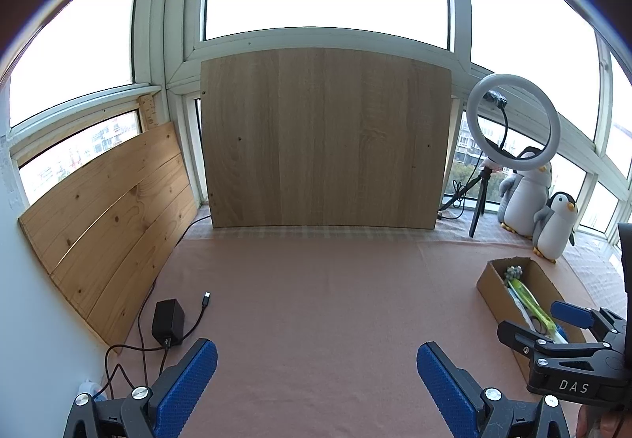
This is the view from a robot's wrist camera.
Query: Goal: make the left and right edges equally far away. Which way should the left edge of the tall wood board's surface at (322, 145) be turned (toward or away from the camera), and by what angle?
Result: turn it away from the camera by 2°
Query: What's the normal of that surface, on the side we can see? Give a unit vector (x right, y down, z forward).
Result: (0.01, 0.35, -0.94)
